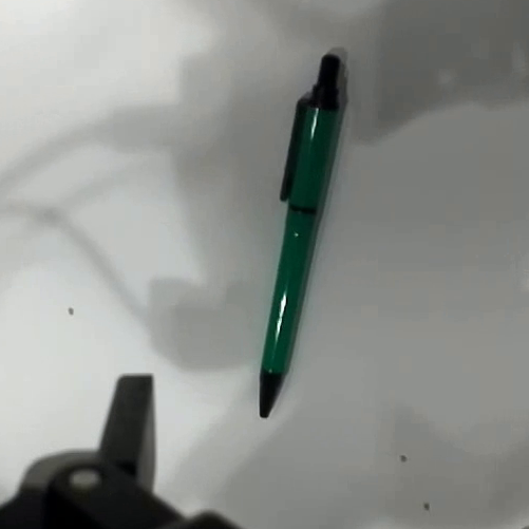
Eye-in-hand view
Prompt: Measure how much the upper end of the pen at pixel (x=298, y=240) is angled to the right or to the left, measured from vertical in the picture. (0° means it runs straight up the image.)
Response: Right by 10°

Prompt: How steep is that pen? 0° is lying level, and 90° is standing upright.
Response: 1°

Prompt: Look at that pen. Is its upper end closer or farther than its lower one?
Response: Closer

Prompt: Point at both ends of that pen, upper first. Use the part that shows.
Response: (x=331, y=52) and (x=267, y=418)

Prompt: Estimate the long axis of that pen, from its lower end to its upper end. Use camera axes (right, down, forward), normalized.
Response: (0.15, -0.96, -0.25)

